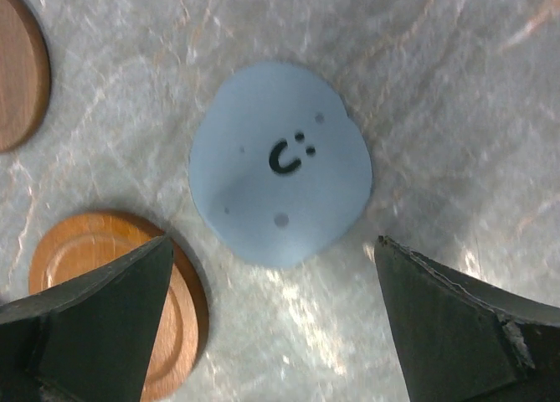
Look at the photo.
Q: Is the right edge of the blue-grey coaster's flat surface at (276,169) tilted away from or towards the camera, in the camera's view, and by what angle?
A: 17 degrees towards the camera.
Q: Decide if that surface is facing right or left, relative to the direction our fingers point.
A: Left.
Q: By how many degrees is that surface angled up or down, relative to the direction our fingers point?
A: 39 degrees up.
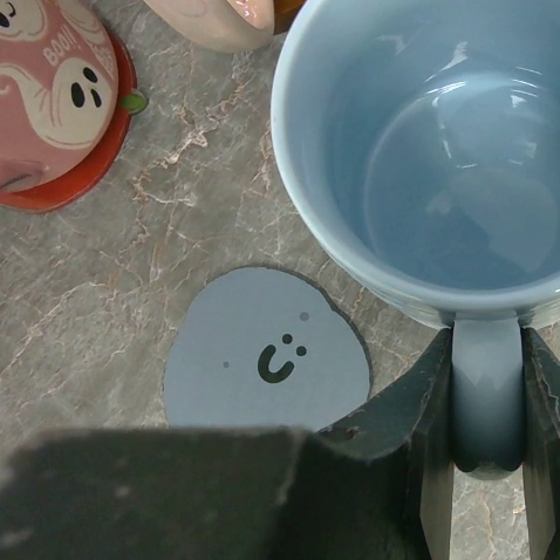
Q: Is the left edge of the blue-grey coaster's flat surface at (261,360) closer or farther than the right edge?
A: Farther.
